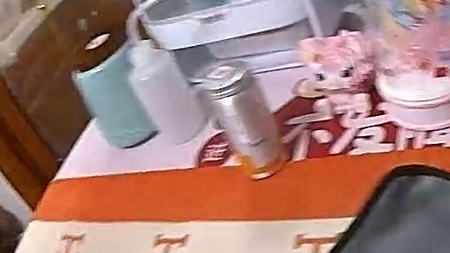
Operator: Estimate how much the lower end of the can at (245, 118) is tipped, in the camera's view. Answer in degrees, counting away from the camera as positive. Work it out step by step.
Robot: Ends: lower (273, 173); upper (219, 61)
Axis, upper to lower (right, down, forward): [0.44, 0.81, 0.38]
Result: 23
